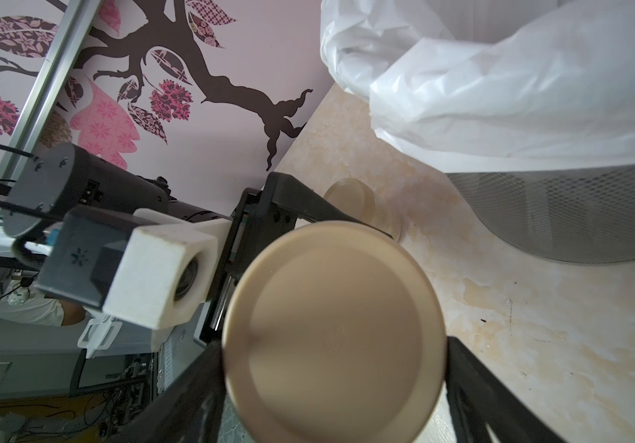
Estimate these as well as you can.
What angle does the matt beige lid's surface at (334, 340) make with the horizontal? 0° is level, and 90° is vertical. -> 41°.
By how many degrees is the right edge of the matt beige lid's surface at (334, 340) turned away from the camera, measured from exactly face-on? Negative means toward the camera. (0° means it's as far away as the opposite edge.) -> 0
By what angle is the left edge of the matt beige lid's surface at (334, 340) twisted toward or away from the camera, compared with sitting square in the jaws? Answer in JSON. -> {"direction": "none", "degrees": 0}
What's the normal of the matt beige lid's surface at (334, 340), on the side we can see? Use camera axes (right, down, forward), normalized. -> x=-0.07, y=-0.13, z=-0.99
